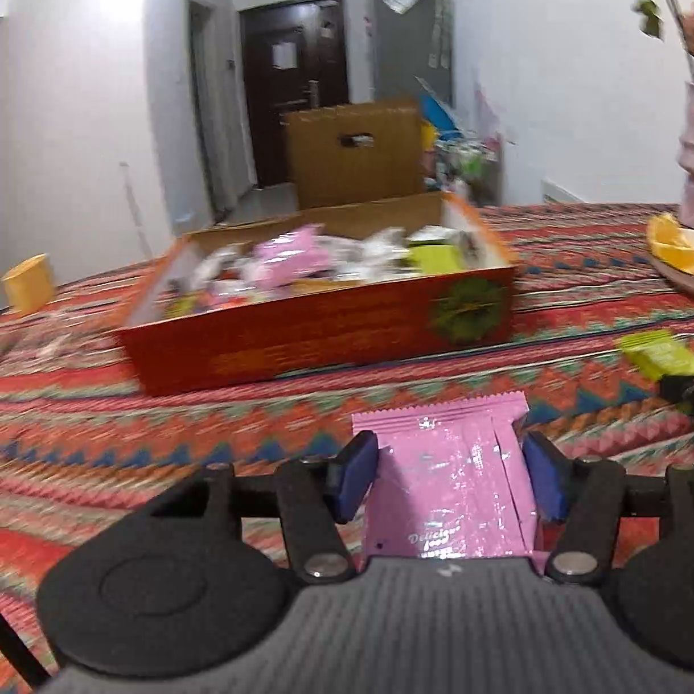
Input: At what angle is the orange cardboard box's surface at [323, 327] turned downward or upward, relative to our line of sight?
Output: Downward by 34 degrees
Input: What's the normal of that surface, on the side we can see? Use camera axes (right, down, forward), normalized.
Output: [0.04, 0.59, -0.81]
